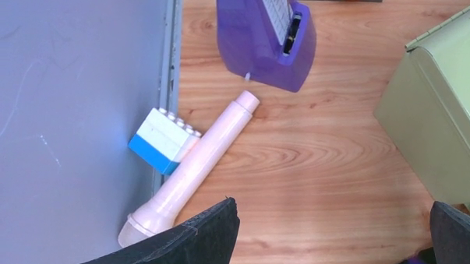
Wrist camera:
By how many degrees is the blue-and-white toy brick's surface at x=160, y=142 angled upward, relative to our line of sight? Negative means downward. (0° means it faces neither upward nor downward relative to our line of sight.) 14
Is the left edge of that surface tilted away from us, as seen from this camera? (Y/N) Y
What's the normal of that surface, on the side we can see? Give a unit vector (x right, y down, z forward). x=-0.42, y=-0.23, z=-0.88
